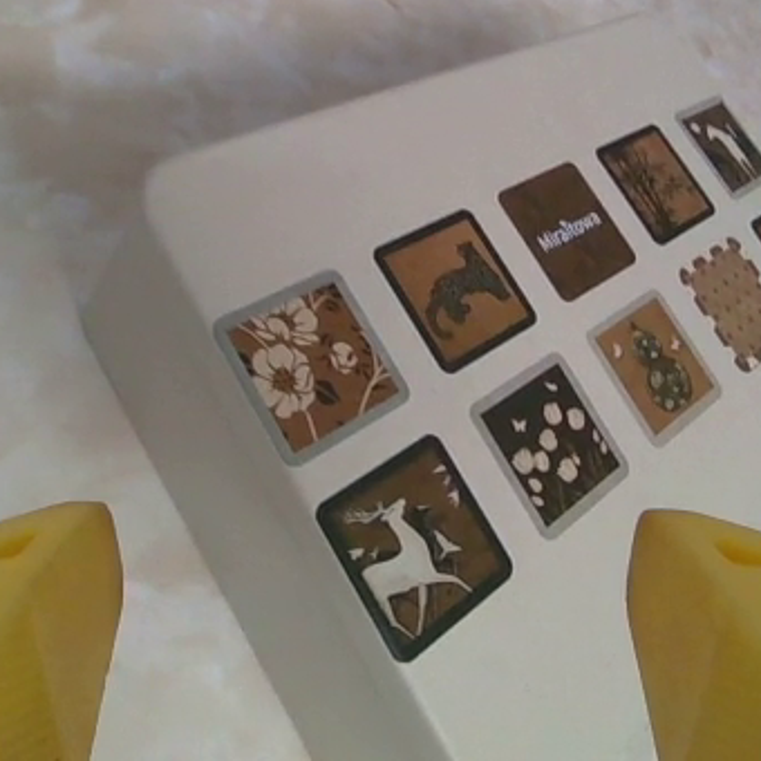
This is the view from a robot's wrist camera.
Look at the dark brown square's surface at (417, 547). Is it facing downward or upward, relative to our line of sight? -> upward
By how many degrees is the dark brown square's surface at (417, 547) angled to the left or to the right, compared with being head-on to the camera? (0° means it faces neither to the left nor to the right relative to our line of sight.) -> 29° to the right
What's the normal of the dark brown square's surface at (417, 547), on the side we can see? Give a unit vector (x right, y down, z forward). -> [0.45, -0.31, -0.84]
